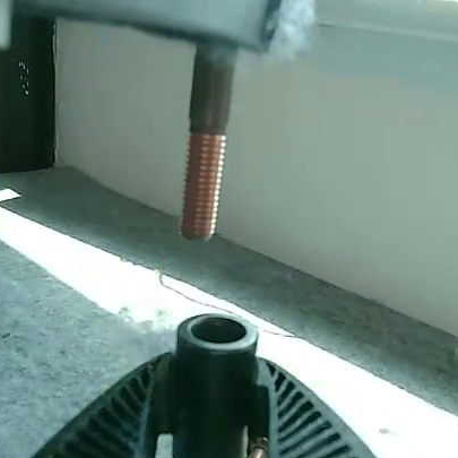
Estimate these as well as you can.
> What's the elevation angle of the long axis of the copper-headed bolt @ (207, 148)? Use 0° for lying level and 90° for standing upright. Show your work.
Ends: upper (219, 49); lower (195, 239)
Axis, lower to upper (right, down, forward): [0.14, -0.96, -0.23]
Up: [0.14, -0.93, -0.35]
Result: 83 deg.
